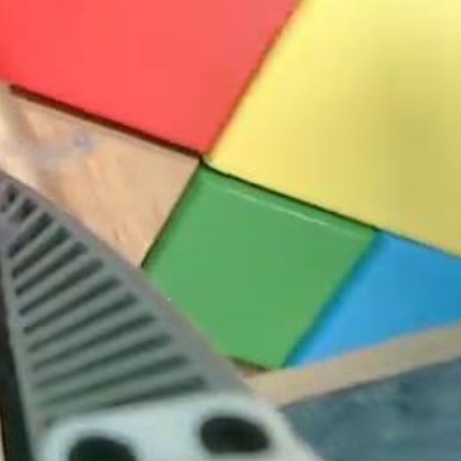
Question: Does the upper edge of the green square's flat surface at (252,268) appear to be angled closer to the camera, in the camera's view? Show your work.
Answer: Normal (right, down, forward): [0.25, 0.57, -0.79]
Result: yes

